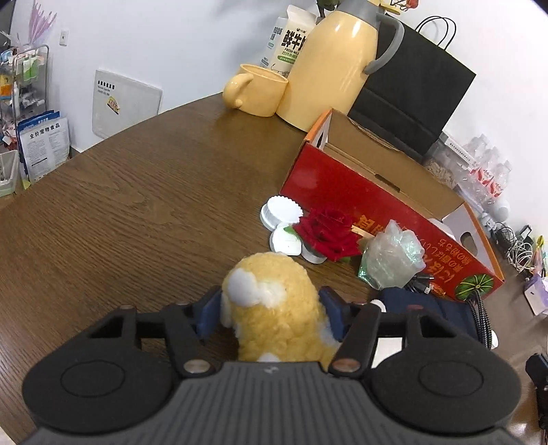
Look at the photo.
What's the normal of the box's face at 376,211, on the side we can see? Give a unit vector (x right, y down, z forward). (-0.33, 0.59, -0.74)
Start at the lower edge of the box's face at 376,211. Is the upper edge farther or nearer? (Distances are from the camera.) nearer
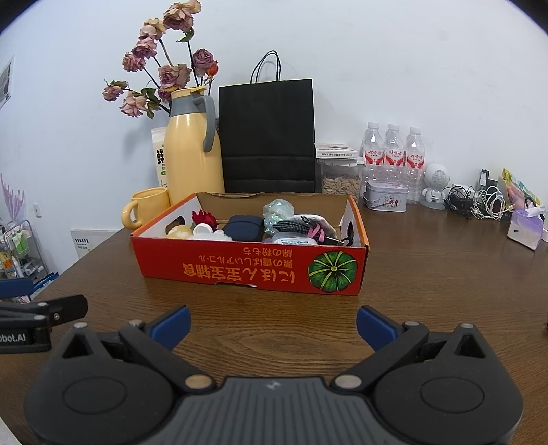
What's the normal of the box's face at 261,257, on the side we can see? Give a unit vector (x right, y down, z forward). (-0.18, 0.41, -0.90)
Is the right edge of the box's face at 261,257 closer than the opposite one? yes
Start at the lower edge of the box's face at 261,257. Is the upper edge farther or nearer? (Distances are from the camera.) nearer
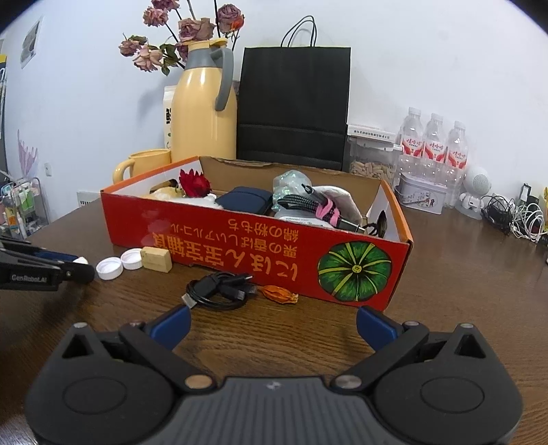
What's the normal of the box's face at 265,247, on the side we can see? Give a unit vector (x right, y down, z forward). (-0.30, 0.41, -0.86)
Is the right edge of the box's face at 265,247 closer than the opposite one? yes
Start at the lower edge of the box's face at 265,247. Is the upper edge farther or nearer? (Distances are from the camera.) nearer
